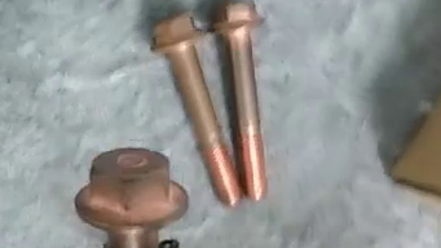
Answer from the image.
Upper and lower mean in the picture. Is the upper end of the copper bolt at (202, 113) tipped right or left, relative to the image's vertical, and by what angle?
Left by 19 deg
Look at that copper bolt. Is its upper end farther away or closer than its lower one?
Closer
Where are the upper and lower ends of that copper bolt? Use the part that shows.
(169, 18) and (233, 205)
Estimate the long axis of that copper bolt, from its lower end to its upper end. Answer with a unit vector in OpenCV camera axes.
x=-0.31, y=-0.91, z=-0.28
